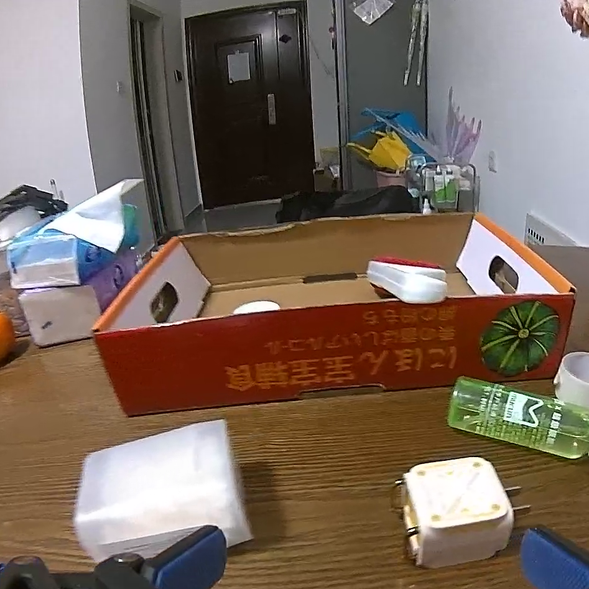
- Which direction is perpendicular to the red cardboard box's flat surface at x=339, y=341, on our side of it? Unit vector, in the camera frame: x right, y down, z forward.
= [-0.03, 0.43, -0.90]
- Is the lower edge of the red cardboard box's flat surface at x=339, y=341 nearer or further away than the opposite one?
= further away
